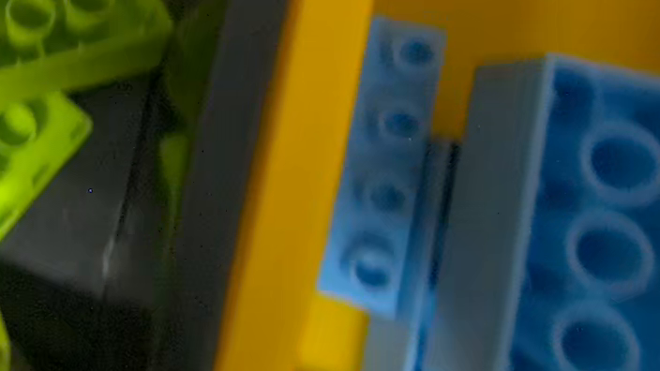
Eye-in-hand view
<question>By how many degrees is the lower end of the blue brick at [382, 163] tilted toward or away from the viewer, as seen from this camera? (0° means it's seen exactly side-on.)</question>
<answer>Toward the viewer by 4°</answer>
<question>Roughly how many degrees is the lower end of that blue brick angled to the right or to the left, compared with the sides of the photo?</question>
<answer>To the left by 10°</answer>
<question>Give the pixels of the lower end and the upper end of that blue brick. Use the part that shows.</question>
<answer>[357, 308] and [406, 20]</answer>
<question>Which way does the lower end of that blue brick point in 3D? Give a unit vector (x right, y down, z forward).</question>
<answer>x=-0.22, y=0.98, z=-0.02</answer>
